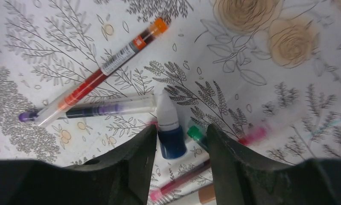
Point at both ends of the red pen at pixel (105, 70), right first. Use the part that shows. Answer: (165, 23) and (37, 125)
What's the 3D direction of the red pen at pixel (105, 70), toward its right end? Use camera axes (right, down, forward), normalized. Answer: (0.79, -0.49, -0.35)
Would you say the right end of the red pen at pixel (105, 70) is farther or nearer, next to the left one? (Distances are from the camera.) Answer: nearer
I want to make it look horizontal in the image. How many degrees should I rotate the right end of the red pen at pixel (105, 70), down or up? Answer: turn it 39 deg down
